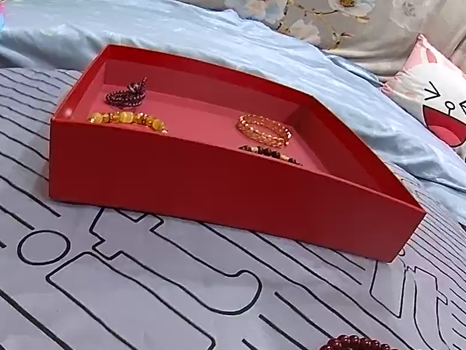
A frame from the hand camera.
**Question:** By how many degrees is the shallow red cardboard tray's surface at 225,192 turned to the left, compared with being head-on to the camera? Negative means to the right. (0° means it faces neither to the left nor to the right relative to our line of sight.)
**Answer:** -10

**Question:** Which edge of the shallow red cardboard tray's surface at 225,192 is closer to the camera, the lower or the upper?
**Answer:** upper

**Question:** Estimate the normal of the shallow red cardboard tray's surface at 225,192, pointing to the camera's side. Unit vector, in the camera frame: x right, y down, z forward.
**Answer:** (0.16, 0.53, -0.83)

